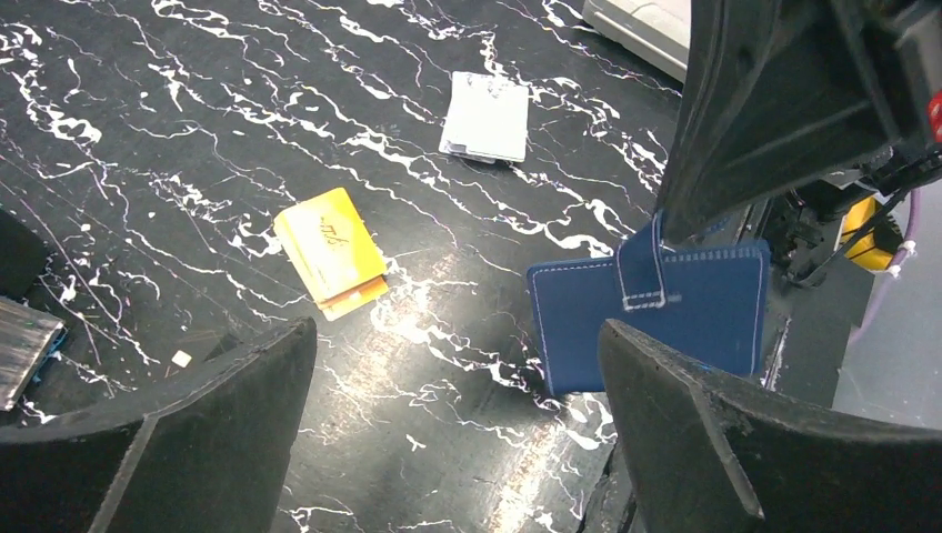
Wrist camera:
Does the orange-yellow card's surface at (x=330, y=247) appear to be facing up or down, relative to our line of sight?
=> up
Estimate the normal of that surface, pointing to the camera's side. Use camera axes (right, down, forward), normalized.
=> [0.13, -0.37, -0.92]
